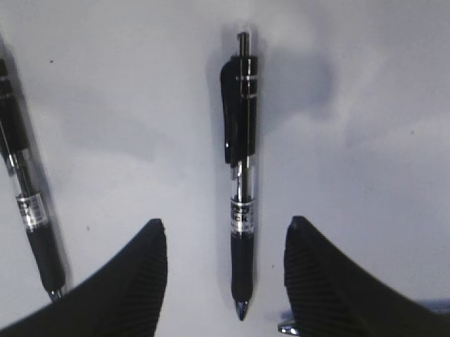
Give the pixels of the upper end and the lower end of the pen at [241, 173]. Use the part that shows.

[238, 32] and [244, 320]

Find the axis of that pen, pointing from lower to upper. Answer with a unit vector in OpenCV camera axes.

(-0.04, -0.93, -0.37)

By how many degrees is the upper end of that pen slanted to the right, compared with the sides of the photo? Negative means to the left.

-1

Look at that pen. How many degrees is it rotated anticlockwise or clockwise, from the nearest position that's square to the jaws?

2° anticlockwise

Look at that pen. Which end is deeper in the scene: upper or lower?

The lower end

